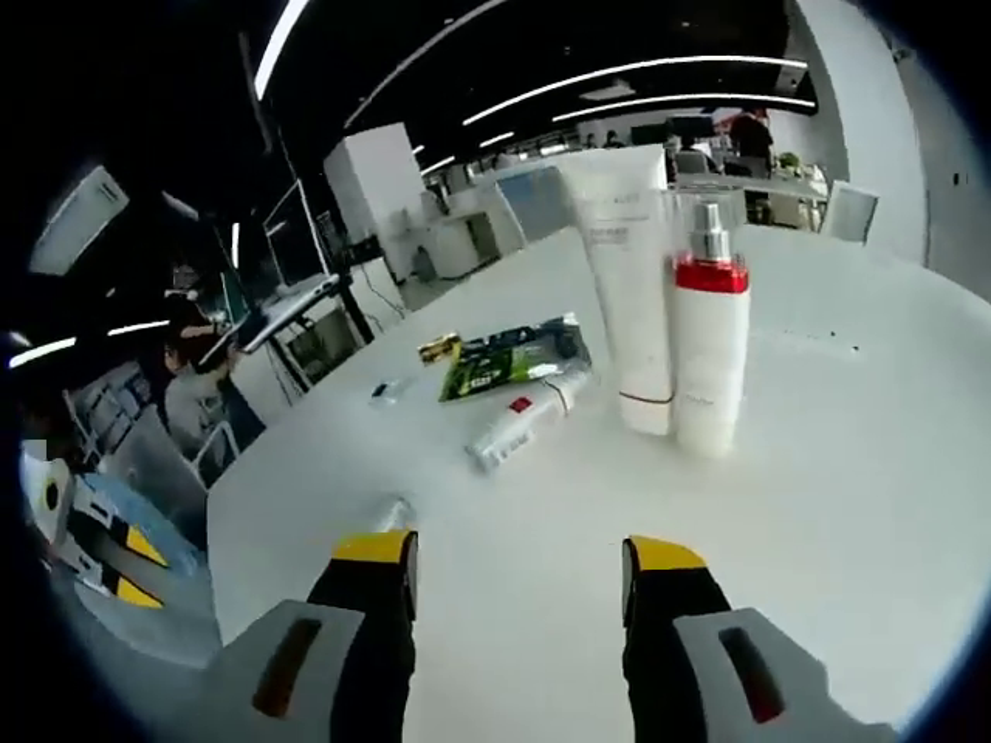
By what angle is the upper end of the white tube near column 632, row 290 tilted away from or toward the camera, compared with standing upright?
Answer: 4 degrees away.
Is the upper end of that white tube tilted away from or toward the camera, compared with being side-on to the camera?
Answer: Toward.
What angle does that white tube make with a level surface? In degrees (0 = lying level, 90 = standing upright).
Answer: 85 degrees.
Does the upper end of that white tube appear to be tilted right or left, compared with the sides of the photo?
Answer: Left.
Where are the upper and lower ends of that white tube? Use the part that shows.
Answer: column 597, row 149 and column 650, row 434
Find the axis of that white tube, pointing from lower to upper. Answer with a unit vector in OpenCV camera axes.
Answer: (-0.33, -0.84, -0.43)
